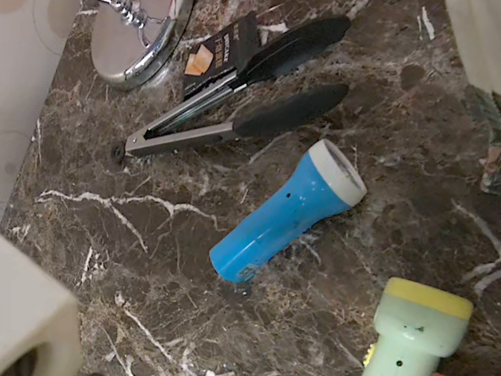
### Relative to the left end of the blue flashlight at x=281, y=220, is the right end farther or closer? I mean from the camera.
closer

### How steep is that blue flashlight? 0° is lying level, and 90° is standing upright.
8°

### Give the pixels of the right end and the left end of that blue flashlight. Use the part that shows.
x=349, y=161 and x=218, y=273

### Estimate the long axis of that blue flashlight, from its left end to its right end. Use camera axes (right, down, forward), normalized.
x=0.68, y=-0.62, z=-0.39

